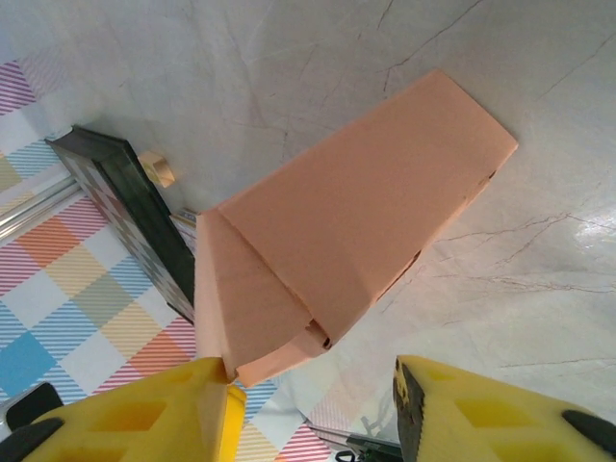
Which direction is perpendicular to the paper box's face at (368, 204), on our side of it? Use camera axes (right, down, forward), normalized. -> x=0.23, y=-0.41, z=-0.88
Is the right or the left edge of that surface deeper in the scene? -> right
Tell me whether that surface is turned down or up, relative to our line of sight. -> up
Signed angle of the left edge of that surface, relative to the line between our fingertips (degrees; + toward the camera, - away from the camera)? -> 14
